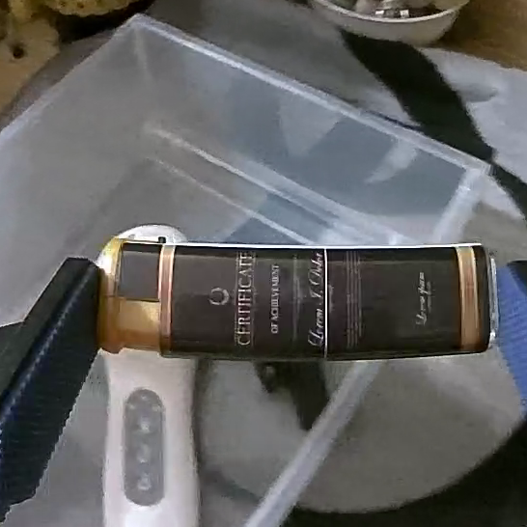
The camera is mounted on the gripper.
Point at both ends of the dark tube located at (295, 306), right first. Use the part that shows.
(496, 305) and (94, 292)
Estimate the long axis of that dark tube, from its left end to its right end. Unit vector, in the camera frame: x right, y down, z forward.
(1.00, 0.04, -0.01)
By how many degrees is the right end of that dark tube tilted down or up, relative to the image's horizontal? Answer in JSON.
{"direction": "down", "degrees": 2}
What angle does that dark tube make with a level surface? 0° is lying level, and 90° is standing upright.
3°
